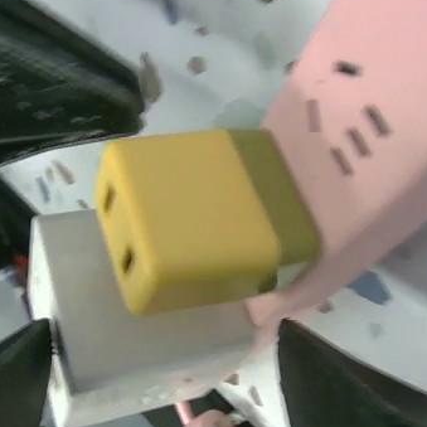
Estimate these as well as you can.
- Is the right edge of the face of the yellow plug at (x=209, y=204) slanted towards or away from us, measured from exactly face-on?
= away from us
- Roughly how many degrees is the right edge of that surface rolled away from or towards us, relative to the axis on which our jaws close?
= away from us by 11 degrees
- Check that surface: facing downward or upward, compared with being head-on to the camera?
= upward
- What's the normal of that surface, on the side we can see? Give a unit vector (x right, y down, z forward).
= [0.26, -0.54, -0.80]
